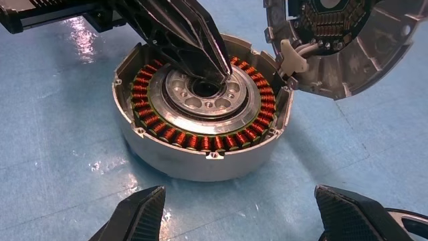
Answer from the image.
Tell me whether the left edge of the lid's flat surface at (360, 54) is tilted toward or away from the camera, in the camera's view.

Away from the camera.

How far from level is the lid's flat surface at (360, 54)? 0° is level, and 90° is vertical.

88 degrees.

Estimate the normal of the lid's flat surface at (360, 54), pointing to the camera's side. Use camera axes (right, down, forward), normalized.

(-0.95, 0.13, -0.28)

